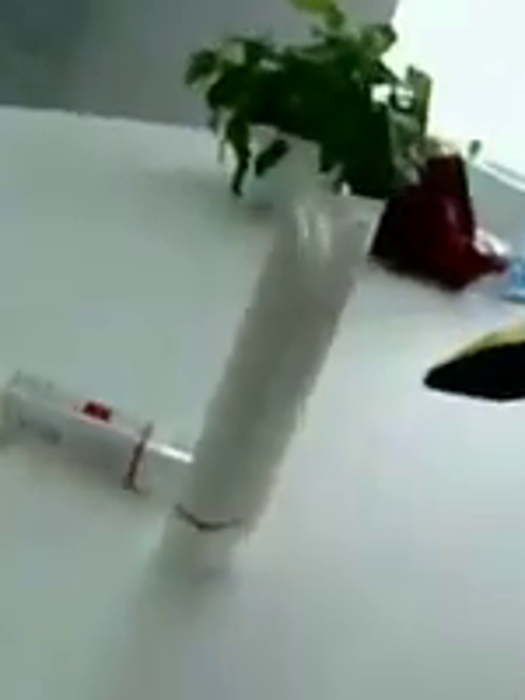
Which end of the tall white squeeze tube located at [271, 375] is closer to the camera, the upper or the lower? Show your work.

Ends: upper [338, 189]; lower [197, 559]
Axis, lower to upper (right, down, forward): x=0.33, y=-0.88, z=-0.35
Result: The upper end.

